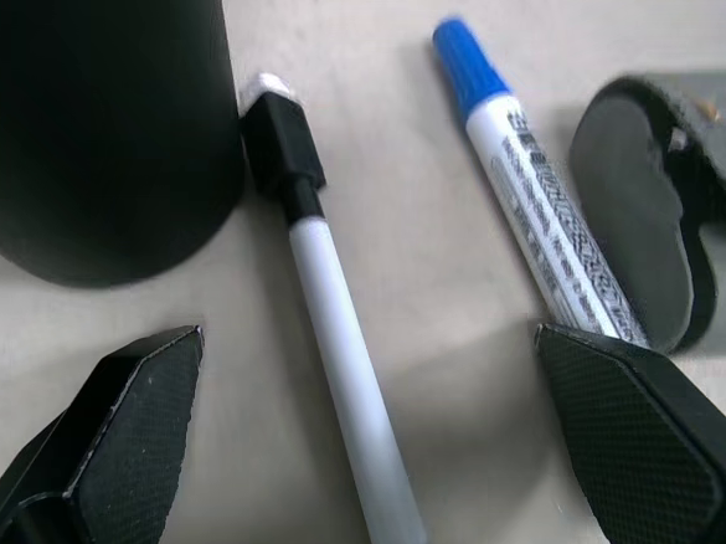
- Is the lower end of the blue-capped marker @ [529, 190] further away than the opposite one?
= no
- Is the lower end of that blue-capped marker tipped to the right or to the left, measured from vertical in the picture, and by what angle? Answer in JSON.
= {"direction": "right", "degrees": 27}
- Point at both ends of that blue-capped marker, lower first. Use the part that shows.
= [613, 357] and [443, 21]
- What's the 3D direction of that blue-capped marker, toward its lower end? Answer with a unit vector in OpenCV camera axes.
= [0.29, 0.87, -0.39]
